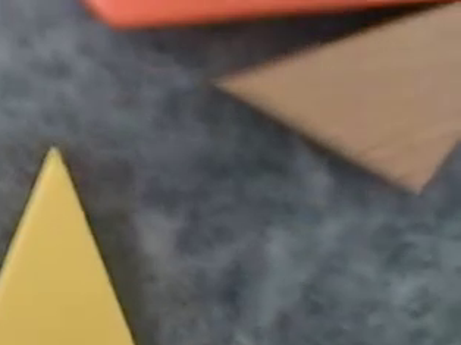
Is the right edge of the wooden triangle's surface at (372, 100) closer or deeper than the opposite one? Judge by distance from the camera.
Deeper.
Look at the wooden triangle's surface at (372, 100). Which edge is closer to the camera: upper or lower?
The upper edge.
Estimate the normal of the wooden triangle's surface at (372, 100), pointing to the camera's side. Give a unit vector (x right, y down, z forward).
[0.25, 0.25, -0.94]
